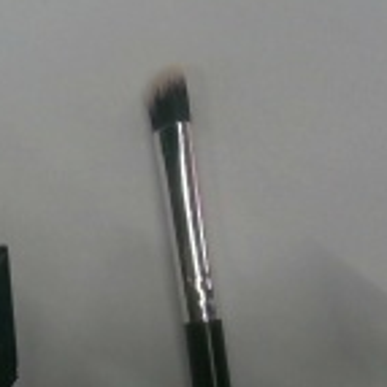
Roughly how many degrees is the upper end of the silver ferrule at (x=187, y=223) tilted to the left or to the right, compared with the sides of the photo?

8 degrees left

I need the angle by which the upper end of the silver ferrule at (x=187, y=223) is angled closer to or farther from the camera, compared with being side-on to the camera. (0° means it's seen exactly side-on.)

11 degrees farther

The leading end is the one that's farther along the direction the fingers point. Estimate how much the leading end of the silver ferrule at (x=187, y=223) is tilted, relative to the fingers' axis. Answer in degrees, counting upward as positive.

64

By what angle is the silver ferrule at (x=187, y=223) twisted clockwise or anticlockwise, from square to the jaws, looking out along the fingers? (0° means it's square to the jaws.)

9 degrees anticlockwise

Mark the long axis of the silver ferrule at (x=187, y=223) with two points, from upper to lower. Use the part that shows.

(x=173, y=123) and (x=201, y=321)

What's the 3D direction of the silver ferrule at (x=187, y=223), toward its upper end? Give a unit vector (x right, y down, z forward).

(-0.14, -0.96, 0.23)

